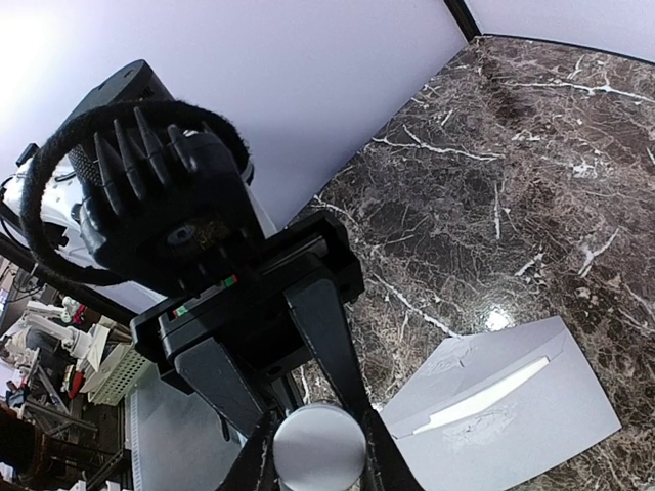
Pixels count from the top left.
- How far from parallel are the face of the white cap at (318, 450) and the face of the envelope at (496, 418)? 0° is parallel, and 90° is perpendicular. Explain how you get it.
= Normal (right, down, forward): (-0.01, -0.37, -0.93)
Other normal: (-0.60, -0.48, -0.63)
Result: 39°.
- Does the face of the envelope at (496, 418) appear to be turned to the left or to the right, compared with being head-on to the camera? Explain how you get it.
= Normal (right, down, forward): (-0.60, -0.48, -0.63)
Result: To the left.
